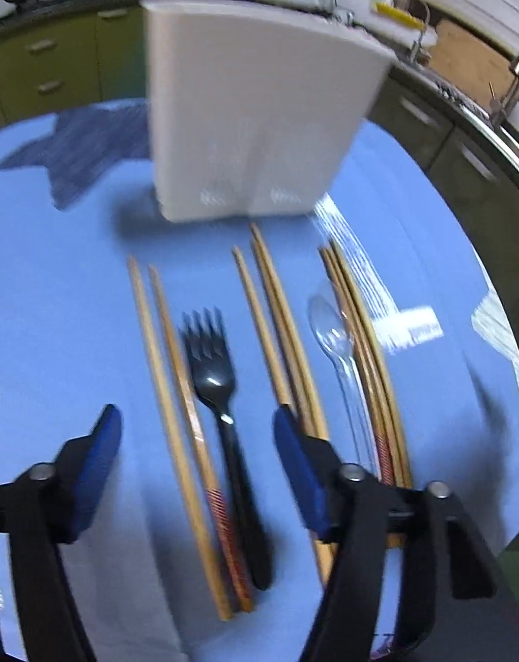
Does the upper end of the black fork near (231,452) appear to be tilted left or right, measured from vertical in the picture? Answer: left
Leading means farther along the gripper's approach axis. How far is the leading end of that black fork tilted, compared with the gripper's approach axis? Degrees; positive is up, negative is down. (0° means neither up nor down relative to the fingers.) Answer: 53
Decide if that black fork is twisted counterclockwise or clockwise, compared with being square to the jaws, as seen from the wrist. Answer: counterclockwise
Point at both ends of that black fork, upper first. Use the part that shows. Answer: (197,311) and (264,589)
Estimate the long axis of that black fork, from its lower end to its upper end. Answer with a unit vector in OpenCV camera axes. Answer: x=-0.28, y=-0.91, z=0.31
